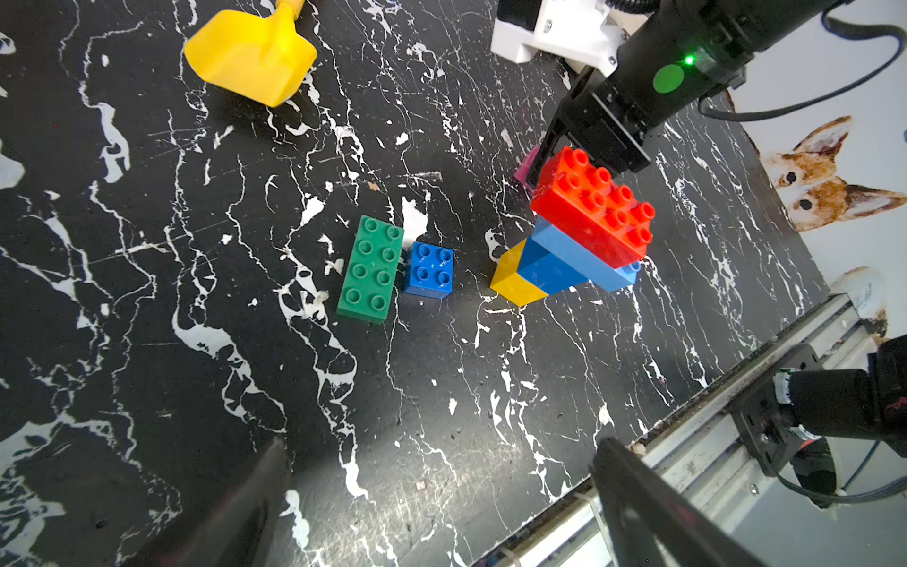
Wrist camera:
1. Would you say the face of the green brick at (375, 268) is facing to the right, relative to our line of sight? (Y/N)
Y
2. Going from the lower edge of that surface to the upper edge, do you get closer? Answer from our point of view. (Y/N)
N
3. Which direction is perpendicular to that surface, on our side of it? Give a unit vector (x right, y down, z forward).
[0.38, -0.27, -0.89]
